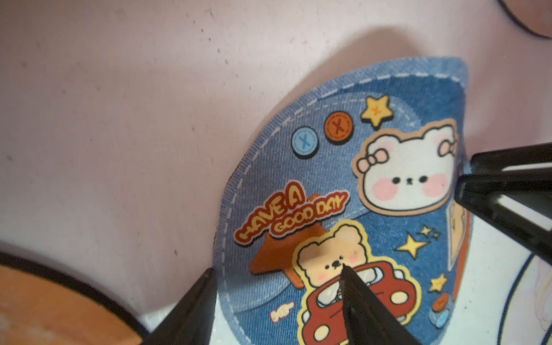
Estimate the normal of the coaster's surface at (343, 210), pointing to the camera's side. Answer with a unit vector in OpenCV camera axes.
x=0.14, y=0.20, z=-0.97
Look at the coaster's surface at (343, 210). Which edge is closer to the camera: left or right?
left
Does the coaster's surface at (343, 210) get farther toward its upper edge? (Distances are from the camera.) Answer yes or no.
no
